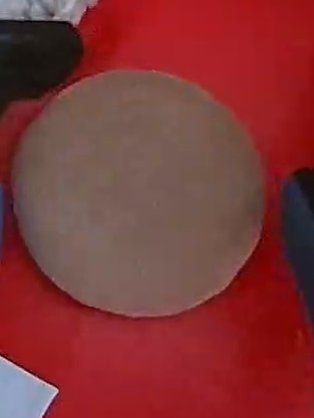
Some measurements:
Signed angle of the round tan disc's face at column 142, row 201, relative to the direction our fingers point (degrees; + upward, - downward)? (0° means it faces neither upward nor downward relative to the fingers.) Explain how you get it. Normal (right, down, forward): [0.05, -0.12, -0.99]
Fingers: [-0.03, -0.53, 0.85]
Result: 39
